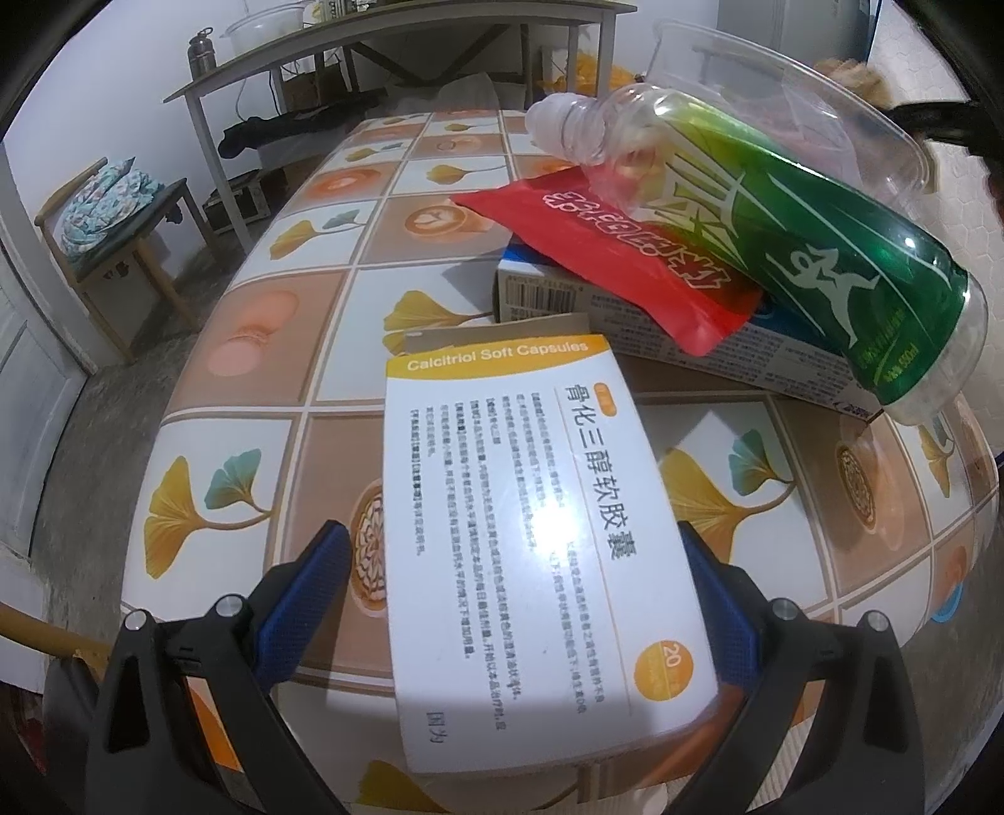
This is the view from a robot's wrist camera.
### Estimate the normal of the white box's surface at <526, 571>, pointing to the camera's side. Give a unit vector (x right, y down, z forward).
(0.00, -0.58, -0.81)

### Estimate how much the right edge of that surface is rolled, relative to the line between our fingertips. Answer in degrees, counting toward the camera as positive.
1

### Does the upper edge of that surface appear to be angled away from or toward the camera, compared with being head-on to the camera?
Away.

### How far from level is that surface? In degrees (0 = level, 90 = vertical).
1°.

